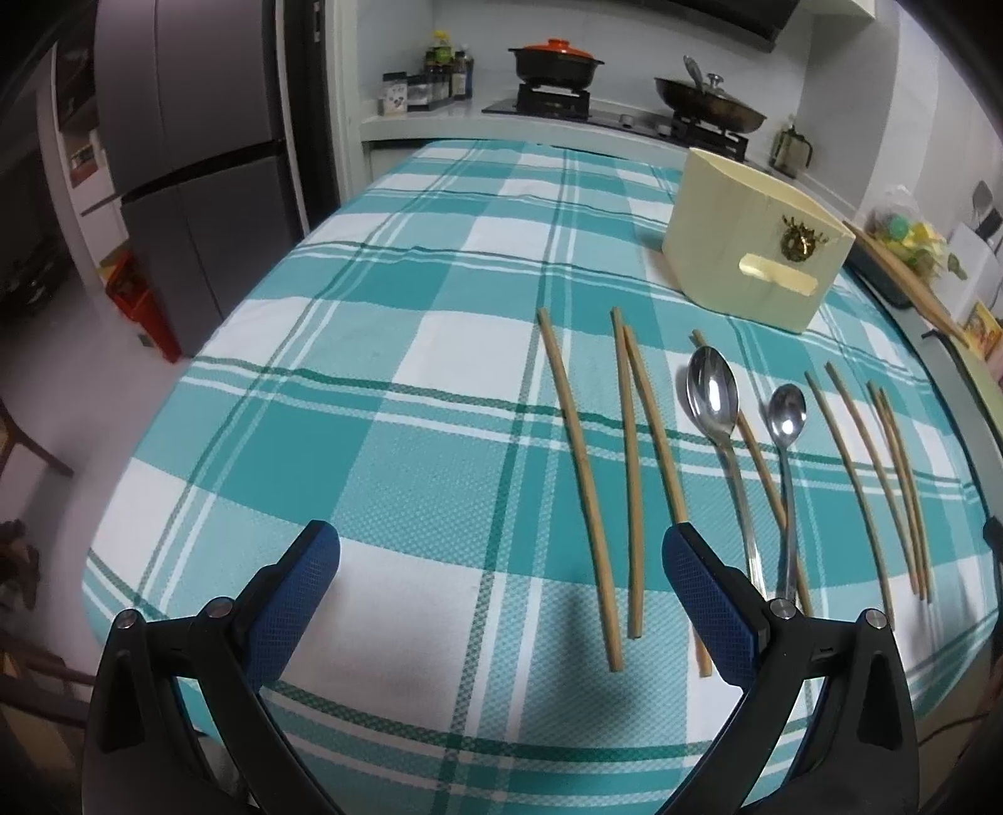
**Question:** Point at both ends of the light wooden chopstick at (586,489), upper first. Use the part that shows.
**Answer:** (542,307) and (619,670)

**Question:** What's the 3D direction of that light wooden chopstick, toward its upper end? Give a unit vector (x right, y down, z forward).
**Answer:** (-0.08, -0.76, 0.64)

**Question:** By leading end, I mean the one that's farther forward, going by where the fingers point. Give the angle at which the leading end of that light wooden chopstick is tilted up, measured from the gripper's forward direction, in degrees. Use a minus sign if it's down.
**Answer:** 36

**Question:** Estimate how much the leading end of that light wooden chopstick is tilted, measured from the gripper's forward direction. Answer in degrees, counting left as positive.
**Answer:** 5

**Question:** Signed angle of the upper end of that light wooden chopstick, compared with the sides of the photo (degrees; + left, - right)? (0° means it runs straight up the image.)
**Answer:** 12

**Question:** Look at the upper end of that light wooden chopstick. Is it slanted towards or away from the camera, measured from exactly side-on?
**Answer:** Away.

